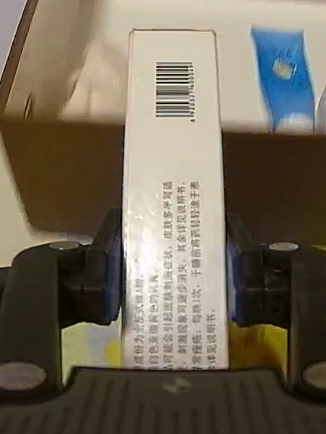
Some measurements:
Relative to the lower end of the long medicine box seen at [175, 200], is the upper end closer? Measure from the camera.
No

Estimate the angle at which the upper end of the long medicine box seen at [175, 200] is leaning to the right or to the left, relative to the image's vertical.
To the left by 1°

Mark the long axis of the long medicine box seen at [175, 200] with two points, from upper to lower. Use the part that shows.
[172, 28] and [179, 371]

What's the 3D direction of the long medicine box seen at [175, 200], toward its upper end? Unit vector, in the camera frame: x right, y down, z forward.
[-0.01, -0.95, 0.30]

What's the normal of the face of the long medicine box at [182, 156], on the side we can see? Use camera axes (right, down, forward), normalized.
[0.01, -0.33, -0.95]

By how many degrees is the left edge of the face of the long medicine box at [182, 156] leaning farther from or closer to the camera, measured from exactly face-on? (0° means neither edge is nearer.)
Closer to the camera by 3°

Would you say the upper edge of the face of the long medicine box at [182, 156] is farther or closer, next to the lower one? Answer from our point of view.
Farther

